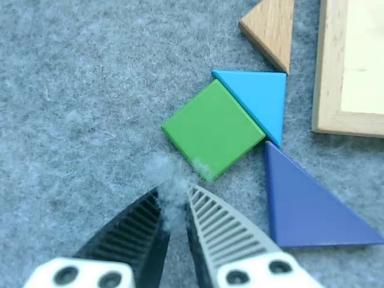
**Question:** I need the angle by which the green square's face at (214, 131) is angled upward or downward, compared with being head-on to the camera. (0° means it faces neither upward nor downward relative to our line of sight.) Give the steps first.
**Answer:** Normal (right, down, forward): x=-0.08, y=-0.09, z=-0.99
Result: Up by 8 degrees

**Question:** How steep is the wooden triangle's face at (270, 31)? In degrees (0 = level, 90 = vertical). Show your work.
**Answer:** Normal (right, down, forward): x=-0.13, y=0.00, z=-0.99
Up: x=-0.09, y=-0.06, z=-0.99
Result: 4 degrees

